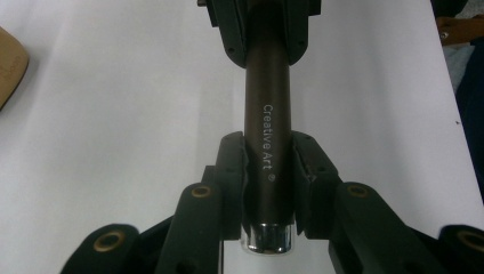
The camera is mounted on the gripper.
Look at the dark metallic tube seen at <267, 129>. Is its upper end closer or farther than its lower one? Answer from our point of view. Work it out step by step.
Ends: upper <267, 0>; lower <268, 253>
Axis, lower to upper (right, down, forward): [0.02, -0.98, 0.19]
Result: farther

